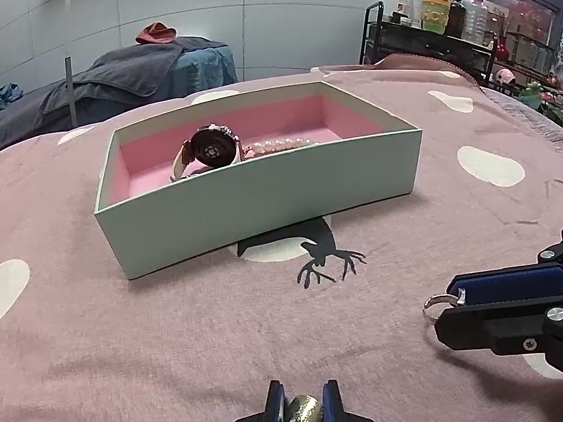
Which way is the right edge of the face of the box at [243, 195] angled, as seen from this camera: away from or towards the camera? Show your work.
Normal (right, down, forward): [0.36, 0.50, -0.79]
Result: away from the camera
